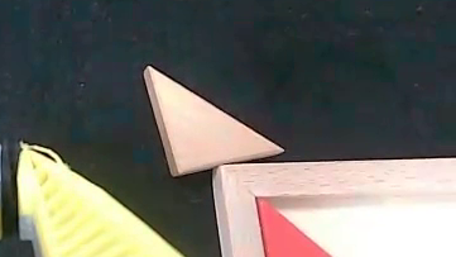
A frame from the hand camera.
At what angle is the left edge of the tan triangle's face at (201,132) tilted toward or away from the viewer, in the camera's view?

18 deg toward

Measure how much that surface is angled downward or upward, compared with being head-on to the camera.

13 deg up

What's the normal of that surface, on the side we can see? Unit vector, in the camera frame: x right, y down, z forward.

x=0.33, y=-0.23, z=-0.91

